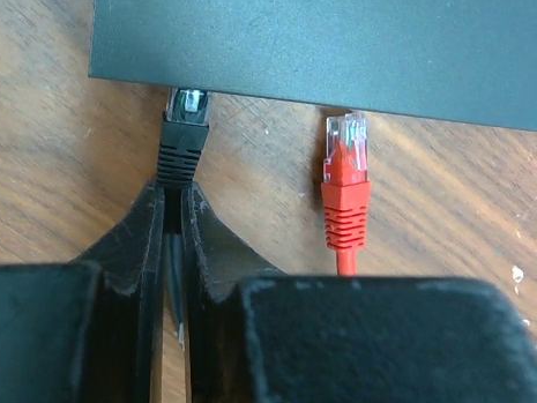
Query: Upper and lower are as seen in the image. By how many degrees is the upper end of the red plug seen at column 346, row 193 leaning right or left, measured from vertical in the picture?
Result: 0 degrees
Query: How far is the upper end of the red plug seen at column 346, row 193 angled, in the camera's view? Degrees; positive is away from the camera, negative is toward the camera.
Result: -13
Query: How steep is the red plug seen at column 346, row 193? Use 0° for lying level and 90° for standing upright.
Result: 14 degrees
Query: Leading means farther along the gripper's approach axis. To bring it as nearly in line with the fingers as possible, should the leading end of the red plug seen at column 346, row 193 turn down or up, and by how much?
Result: turn it 45 degrees down
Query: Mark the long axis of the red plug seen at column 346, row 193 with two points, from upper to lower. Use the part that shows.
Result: column 346, row 113 and column 345, row 275
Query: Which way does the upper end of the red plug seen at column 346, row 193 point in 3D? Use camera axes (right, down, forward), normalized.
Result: x=0.00, y=-0.97, z=-0.23
